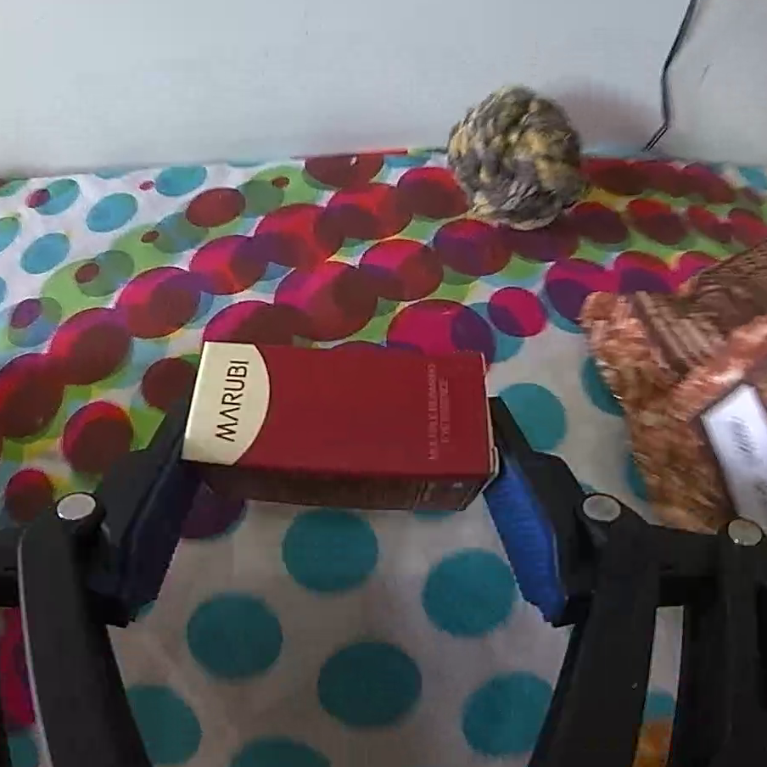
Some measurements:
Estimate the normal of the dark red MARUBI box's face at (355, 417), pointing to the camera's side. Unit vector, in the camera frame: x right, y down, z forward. x=0.05, y=-0.43, z=-0.90
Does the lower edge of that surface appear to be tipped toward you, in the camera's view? Yes.
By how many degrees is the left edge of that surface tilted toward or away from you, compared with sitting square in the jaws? 2° away from me.
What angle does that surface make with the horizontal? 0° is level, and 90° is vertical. 4°.
